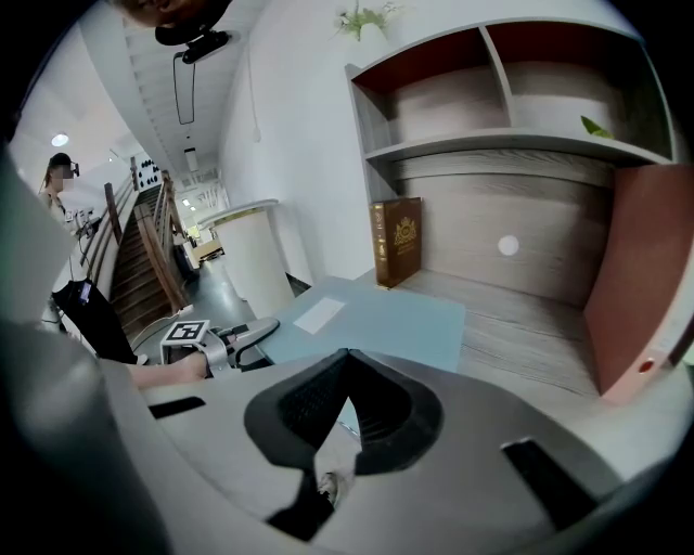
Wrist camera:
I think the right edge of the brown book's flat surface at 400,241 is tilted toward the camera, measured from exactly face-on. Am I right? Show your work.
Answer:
Normal (right, down, forward): (0.56, 0.30, -0.77)
Result: no
